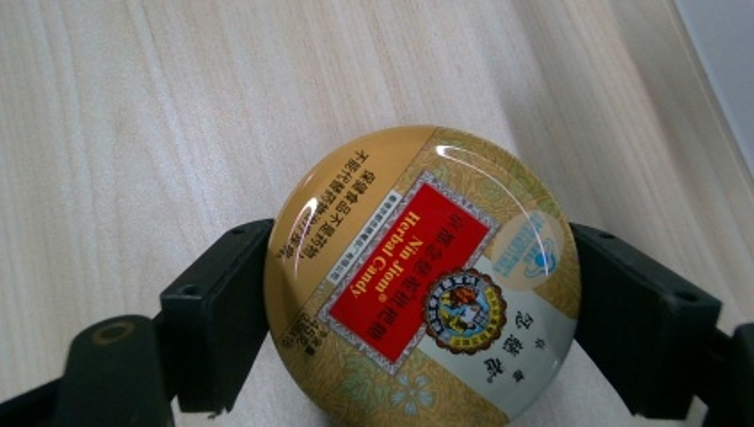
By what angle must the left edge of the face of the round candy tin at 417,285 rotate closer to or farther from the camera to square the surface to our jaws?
Turn it closer to the camera by 1 degree.

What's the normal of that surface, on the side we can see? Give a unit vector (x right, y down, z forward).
(0.00, -0.13, -0.99)

